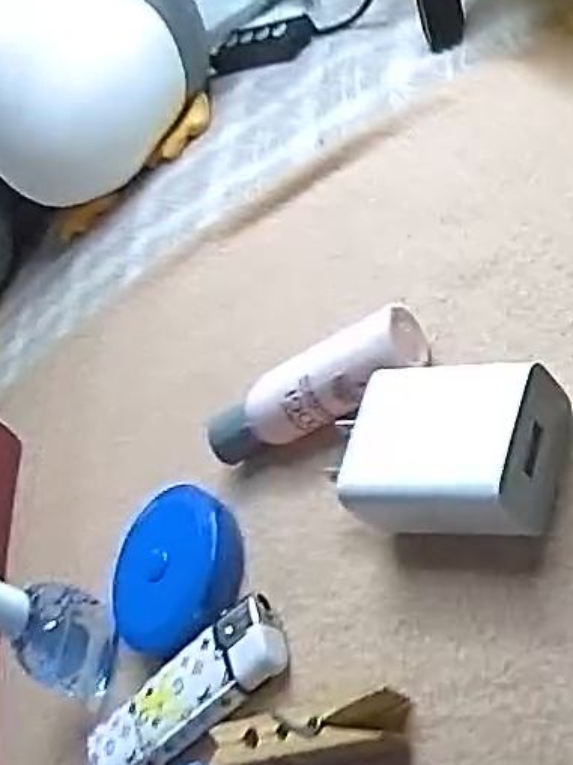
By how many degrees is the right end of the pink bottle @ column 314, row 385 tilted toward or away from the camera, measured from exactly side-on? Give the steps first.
Ends: right column 419, row 322; left column 213, row 452
Axis, left to right (right, down, forward): [0.70, -0.42, -0.57]
Result: Toward the camera by 34°.

